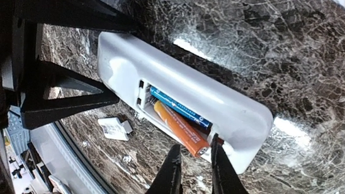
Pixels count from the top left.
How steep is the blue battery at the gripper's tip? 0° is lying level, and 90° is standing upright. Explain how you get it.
Ends: left (149, 88); right (209, 126)
Axis, right to left (right, down, forward): (-0.77, -0.49, 0.40)
Up: (-0.60, 0.38, -0.70)
Result: 0°
